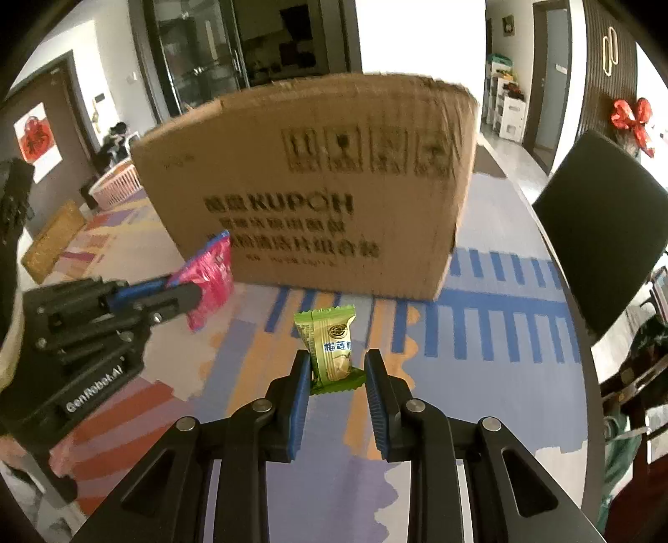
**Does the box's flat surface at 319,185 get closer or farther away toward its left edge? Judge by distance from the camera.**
Farther away

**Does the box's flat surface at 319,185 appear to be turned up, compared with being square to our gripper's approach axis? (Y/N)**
N

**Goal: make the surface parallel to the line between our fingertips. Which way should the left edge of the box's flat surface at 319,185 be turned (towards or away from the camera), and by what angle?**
Turn it towards the camera by 12 degrees

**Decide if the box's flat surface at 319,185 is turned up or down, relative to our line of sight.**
Down

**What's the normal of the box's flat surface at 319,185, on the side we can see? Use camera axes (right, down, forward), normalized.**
x=-0.22, y=0.74, z=-0.63

